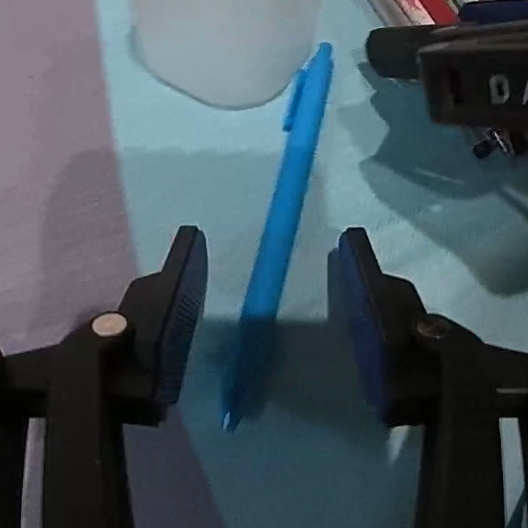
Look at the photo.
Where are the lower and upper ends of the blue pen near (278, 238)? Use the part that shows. (232, 430) and (321, 42)
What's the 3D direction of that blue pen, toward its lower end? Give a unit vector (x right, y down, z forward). (-0.22, 0.94, -0.25)
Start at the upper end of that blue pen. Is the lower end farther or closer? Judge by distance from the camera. Closer
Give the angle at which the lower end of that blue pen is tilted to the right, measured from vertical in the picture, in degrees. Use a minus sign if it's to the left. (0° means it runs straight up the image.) -13
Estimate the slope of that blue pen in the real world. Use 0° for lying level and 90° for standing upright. 2°
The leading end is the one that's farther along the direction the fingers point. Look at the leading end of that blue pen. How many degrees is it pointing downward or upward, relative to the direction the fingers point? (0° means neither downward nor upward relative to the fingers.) 42° up
